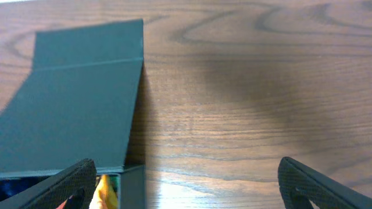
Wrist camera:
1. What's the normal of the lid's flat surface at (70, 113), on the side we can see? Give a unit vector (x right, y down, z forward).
(-0.09, -0.63, -0.77)
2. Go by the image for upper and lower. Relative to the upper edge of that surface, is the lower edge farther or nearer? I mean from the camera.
Nearer.
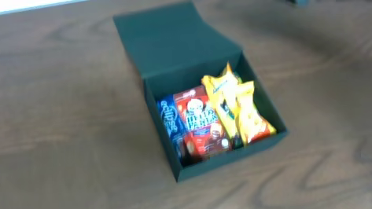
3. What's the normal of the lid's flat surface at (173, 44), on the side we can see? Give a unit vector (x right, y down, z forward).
(-0.09, -0.82, -0.57)
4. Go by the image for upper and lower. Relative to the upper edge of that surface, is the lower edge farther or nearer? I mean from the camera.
Nearer.
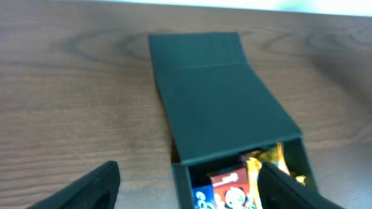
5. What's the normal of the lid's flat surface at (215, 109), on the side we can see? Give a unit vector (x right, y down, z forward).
(0.14, -0.67, -0.73)
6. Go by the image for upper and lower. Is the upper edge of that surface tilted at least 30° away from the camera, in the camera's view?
Yes.
